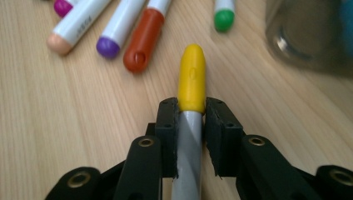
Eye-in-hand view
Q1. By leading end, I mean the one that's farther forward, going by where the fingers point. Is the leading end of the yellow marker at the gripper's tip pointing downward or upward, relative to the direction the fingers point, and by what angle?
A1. 52° up

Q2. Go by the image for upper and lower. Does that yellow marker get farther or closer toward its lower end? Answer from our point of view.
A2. closer

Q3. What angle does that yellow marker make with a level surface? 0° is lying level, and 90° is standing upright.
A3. 0°

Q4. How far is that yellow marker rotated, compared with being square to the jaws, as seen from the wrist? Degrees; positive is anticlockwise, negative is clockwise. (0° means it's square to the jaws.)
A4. -2

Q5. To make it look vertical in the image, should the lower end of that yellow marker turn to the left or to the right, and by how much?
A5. 0°

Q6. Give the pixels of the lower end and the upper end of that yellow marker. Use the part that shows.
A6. (192, 113) and (192, 44)

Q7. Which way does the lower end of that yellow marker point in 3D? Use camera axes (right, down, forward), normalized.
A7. (-0.03, 0.94, -0.35)

